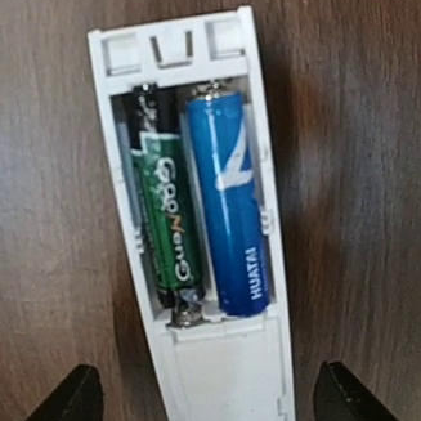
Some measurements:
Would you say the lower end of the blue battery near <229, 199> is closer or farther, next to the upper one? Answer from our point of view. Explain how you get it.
Ends: lower <246, 316>; upper <211, 83>
Axis, upper to lower (right, down, forward): x=0.16, y=0.95, z=0.27
Result: Farther.
